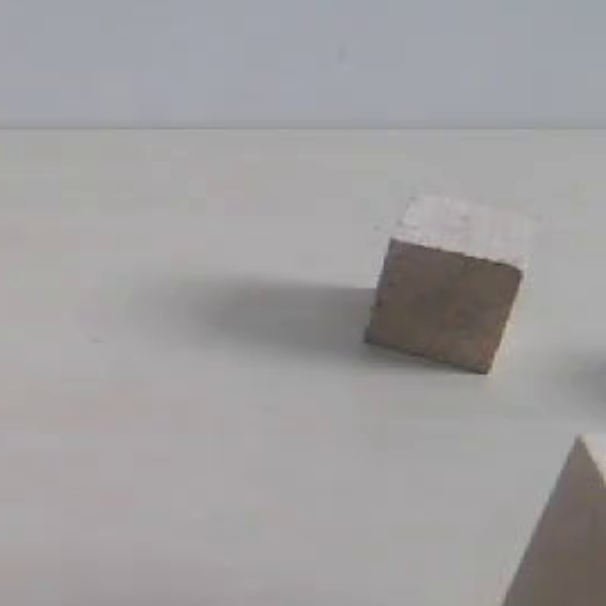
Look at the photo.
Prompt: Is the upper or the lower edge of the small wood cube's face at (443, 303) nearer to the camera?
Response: upper

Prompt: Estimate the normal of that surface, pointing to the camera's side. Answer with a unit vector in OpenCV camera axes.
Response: [-0.24, 0.45, -0.86]

